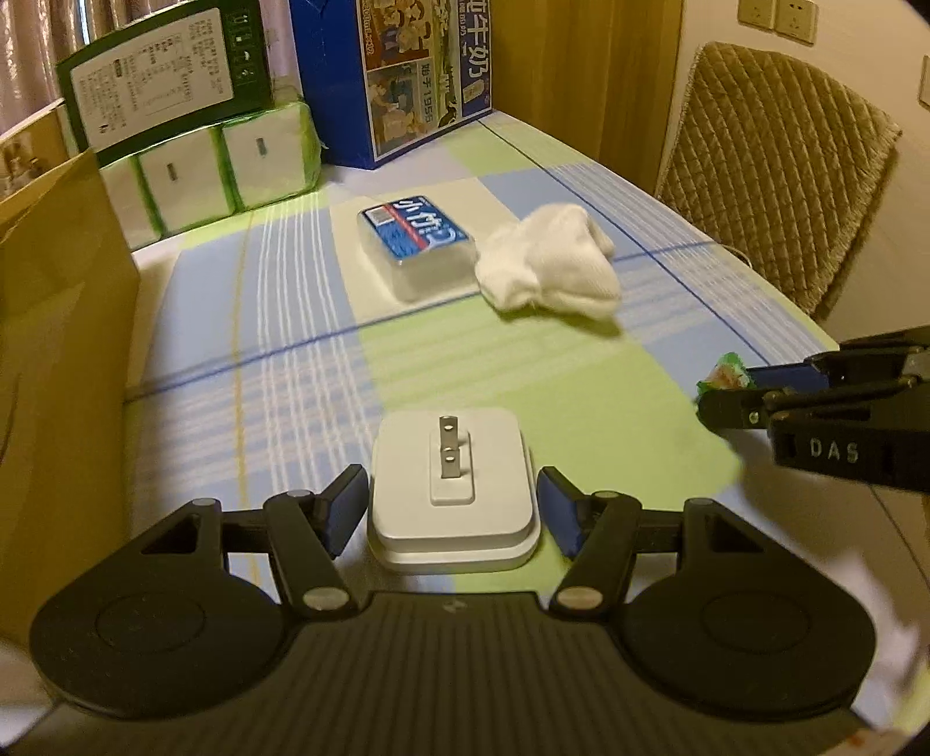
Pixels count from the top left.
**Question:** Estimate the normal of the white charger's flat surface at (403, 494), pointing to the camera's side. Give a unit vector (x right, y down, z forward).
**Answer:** x=0.02, y=-0.63, z=-0.78

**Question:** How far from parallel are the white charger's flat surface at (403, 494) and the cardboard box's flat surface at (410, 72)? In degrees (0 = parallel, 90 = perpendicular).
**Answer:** 87 deg.

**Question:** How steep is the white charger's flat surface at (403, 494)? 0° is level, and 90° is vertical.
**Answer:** 3 deg.

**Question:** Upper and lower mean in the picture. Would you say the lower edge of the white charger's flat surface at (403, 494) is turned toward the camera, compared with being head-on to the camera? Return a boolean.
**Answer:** True

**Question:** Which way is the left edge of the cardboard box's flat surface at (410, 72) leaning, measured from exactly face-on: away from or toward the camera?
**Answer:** Toward.

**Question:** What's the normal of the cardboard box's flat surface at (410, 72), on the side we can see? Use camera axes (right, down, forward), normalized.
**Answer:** x=0.86, y=0.36, z=-0.35

